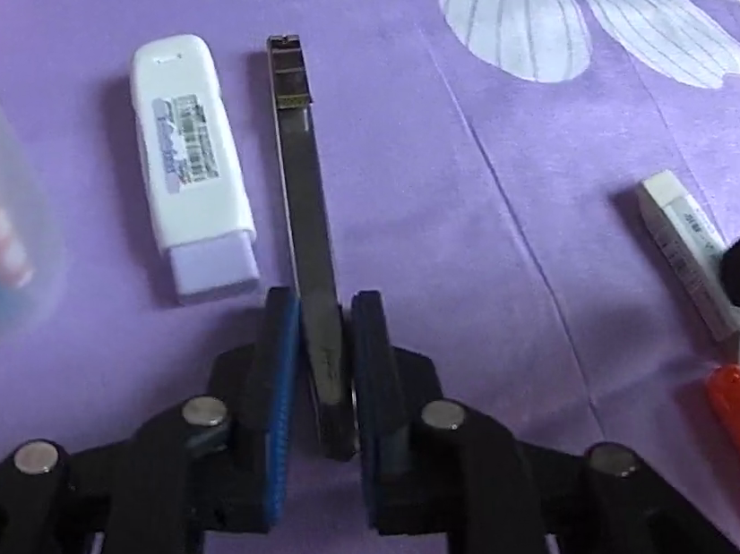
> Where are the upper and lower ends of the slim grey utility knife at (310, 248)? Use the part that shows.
(280, 35) and (344, 460)
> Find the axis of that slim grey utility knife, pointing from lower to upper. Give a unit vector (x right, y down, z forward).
[-0.18, -0.92, 0.35]
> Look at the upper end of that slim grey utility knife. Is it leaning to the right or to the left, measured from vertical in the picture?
To the left
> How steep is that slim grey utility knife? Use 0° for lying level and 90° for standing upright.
1°
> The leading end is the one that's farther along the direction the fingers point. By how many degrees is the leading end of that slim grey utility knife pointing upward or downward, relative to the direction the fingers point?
Upward by 42°
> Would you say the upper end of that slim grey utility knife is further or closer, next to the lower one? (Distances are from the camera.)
Further
